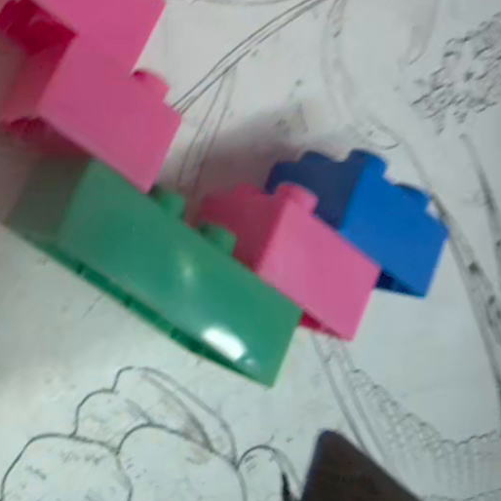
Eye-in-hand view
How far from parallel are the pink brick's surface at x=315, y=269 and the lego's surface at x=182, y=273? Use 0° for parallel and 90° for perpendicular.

2 deg

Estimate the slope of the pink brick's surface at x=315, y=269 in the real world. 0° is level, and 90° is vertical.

2 deg

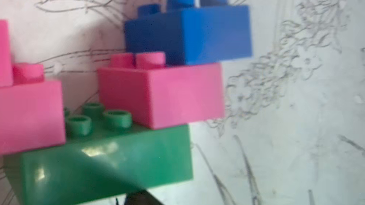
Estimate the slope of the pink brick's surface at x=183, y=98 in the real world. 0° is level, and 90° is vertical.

2 deg

